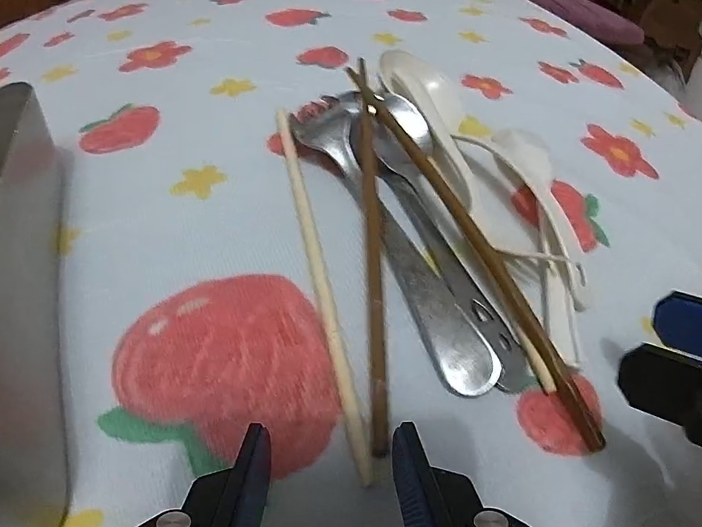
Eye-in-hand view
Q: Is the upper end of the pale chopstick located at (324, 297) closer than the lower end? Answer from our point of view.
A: nope
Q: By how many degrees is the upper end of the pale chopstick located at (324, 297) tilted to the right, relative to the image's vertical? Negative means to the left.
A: -13
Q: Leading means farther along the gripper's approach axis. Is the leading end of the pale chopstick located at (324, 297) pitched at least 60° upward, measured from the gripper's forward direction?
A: nope
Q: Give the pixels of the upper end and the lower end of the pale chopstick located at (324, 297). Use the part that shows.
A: (279, 109) and (369, 485)
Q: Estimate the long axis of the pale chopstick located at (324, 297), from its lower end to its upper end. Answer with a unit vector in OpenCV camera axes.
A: x=-0.22, y=-0.75, z=0.62
